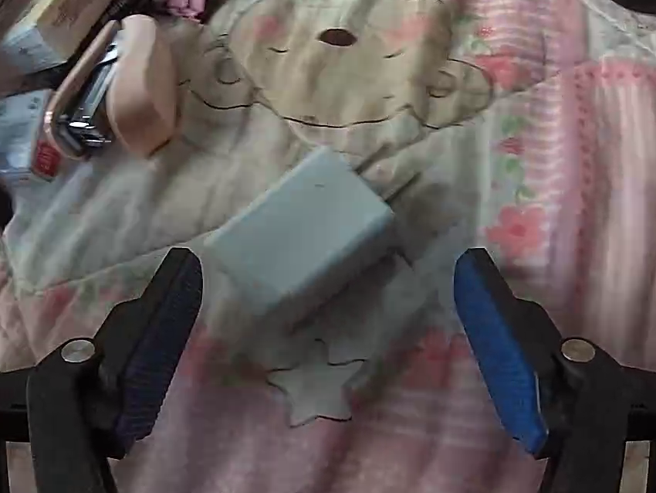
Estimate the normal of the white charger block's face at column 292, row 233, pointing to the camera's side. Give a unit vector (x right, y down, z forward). [-0.19, -0.20, -0.96]
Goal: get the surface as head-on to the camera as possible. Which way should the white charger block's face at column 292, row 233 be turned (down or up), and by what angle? Turn it down by 14 degrees
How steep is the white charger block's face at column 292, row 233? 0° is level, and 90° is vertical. 3 degrees
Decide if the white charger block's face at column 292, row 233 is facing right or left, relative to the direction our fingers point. Left
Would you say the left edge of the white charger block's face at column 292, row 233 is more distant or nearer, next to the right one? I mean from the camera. More distant
